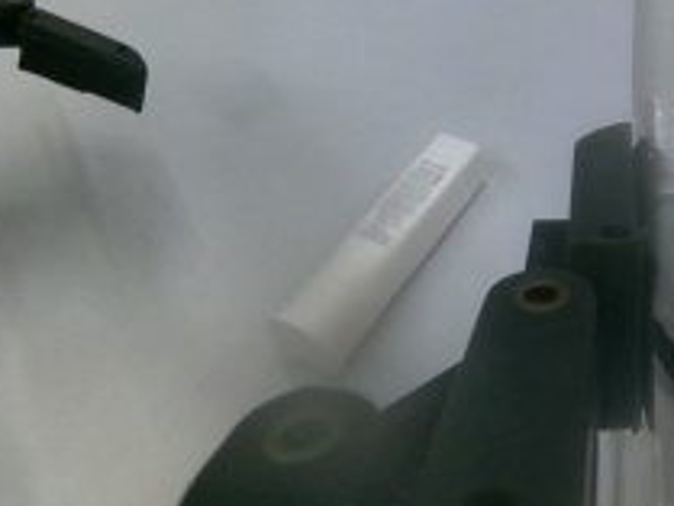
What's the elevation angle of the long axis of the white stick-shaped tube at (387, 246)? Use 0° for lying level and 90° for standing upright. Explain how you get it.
Ends: upper (475, 146); lower (290, 358)
Axis, lower to upper (right, down, forward): [0.61, -0.70, 0.38]
Up: [-0.32, -0.58, -0.75]
Result: 4°
